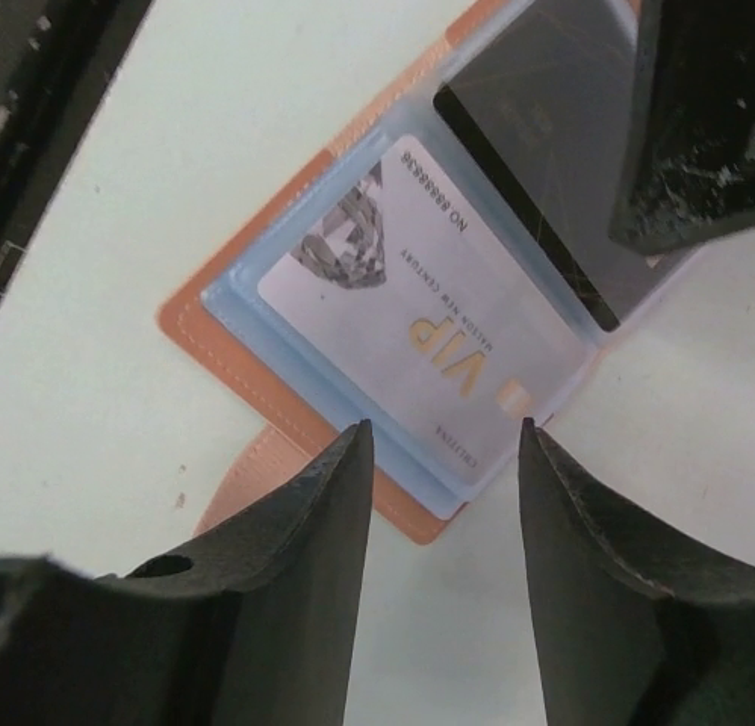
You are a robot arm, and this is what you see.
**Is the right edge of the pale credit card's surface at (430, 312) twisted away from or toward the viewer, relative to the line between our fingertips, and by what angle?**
away from the viewer by 23 deg

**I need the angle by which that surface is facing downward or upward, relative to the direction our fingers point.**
upward by 36 deg

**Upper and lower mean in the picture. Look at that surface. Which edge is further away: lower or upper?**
the lower edge

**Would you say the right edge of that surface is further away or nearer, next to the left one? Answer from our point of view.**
further away

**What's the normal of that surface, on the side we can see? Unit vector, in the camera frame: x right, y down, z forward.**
[0.30, 0.24, -0.92]

